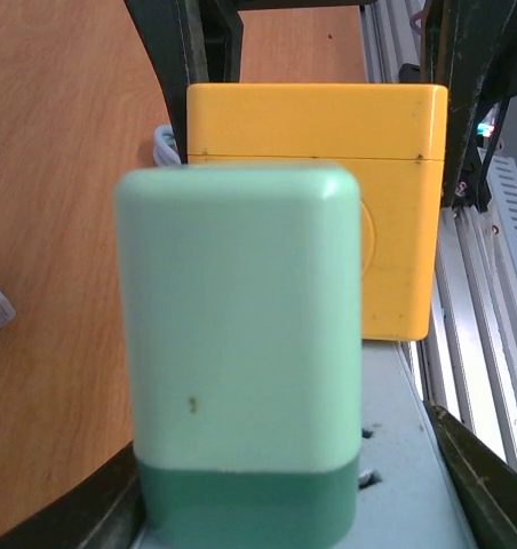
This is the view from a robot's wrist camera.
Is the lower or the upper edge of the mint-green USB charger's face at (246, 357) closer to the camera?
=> upper
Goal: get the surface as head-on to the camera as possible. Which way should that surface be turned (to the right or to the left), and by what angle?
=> turn it right by 10 deg
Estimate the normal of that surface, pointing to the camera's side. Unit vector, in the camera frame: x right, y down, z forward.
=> (-0.14, 0.17, -0.97)
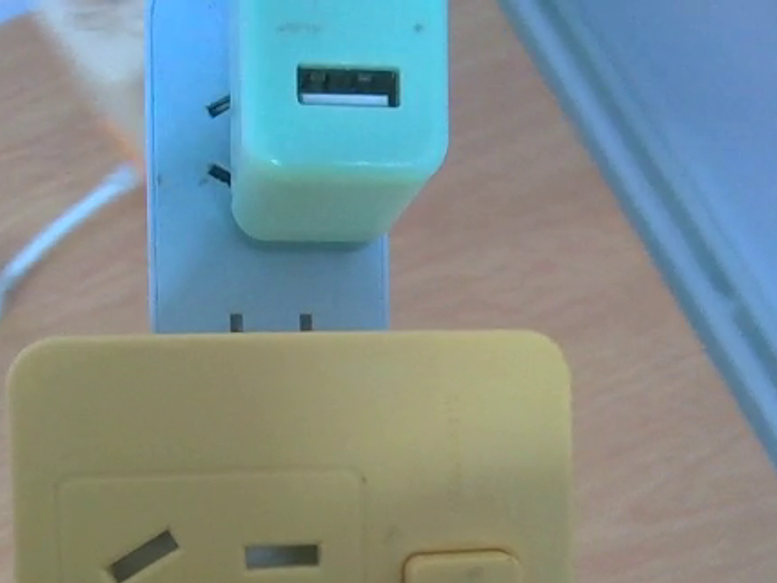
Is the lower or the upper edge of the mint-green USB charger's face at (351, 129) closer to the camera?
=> lower
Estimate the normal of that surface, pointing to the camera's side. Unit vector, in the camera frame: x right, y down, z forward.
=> (0.24, -0.19, -0.95)
